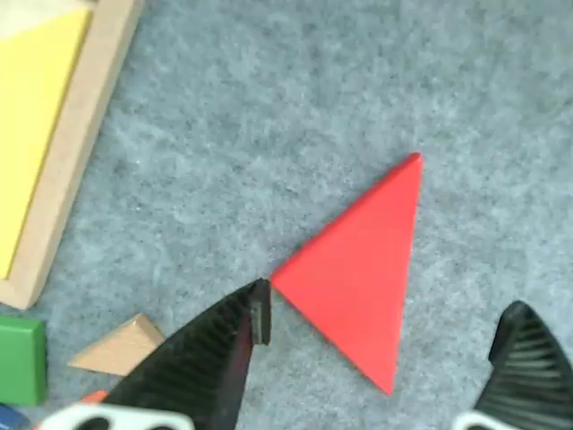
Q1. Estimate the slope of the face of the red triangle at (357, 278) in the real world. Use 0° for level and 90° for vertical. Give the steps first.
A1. Normal (right, down, forward): (0.00, 0.27, -0.96)
Up: (-0.03, 0.26, -0.96)
Result: 2°

